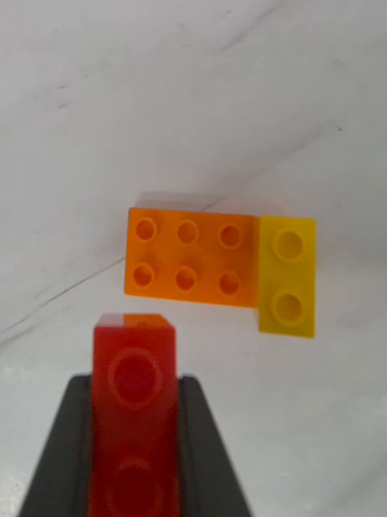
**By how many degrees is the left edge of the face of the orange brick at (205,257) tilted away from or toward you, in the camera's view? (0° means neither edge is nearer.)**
1° away.

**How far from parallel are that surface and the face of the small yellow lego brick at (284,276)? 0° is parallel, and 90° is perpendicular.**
2°.

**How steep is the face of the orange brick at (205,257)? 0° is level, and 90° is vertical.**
2°.

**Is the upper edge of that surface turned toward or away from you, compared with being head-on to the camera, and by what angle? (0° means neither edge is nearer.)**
2° toward.

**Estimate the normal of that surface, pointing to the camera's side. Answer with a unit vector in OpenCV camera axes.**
(-0.05, 0.03, -1.00)

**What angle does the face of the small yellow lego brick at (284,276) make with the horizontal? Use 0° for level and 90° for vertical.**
1°.

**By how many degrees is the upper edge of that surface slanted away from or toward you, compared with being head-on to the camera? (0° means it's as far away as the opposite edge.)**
5° toward.

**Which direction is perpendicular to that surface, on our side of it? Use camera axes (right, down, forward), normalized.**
(-0.03, 0.06, -1.00)

